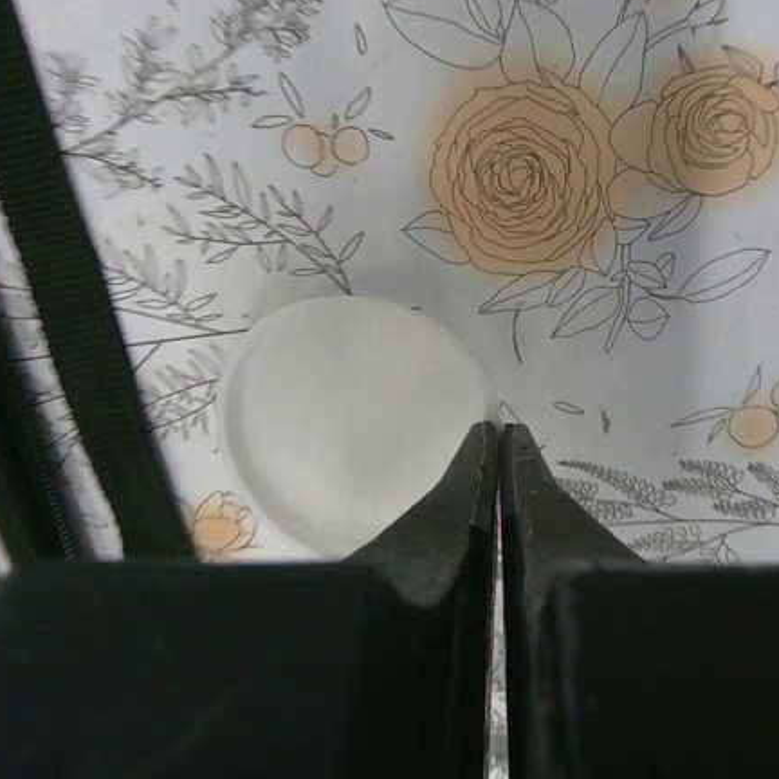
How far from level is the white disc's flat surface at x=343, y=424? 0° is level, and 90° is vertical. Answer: 5 degrees
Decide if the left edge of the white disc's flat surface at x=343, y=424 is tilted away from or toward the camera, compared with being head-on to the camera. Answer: away
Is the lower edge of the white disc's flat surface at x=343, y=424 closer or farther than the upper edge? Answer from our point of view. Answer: farther
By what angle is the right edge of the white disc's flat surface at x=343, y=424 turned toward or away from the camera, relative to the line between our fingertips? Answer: toward by 2 degrees
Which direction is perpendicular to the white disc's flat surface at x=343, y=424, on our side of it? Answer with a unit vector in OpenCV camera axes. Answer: (-0.19, 0.24, -0.95)
